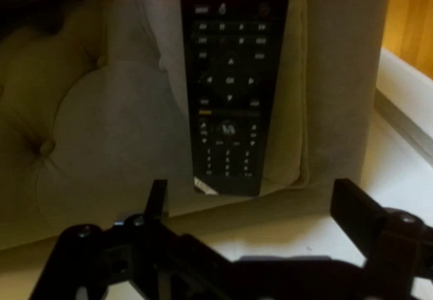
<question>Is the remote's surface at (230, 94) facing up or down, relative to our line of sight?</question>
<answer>down</answer>
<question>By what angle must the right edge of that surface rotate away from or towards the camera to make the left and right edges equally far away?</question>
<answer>turn it away from the camera by 1 deg</answer>
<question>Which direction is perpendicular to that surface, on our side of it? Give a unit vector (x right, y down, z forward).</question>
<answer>(-0.06, 0.68, -0.73)</answer>
